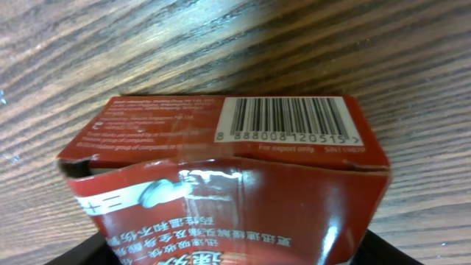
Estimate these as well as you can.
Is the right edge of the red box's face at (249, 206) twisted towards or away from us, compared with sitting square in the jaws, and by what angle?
towards us by 5 degrees
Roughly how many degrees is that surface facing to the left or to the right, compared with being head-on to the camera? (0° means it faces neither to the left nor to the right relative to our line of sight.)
to the left by 3 degrees
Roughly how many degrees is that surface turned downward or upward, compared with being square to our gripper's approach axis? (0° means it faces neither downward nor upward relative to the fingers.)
downward by 4 degrees
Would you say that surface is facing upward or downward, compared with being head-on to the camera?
downward
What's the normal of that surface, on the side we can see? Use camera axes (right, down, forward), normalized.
x=-0.08, y=0.48, z=-0.88
